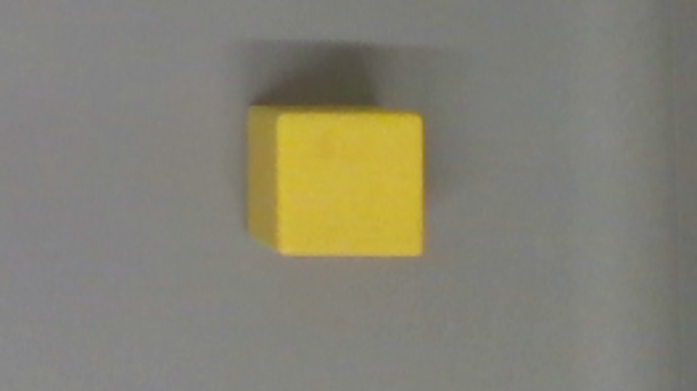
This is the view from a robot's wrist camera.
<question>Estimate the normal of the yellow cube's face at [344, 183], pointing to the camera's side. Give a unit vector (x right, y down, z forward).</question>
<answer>x=0.24, y=0.07, z=-0.97</answer>
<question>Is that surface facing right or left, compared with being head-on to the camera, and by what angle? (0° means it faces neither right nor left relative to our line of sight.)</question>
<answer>right by 14°</answer>
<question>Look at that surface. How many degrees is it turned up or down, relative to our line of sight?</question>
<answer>down by 4°</answer>
